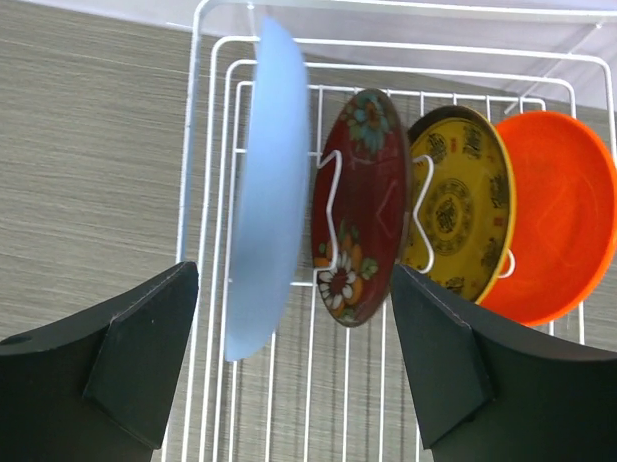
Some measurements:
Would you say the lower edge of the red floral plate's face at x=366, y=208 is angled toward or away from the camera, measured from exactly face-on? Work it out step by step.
Normal (right, down, forward): [-0.92, -0.07, -0.39]
Result: Toward
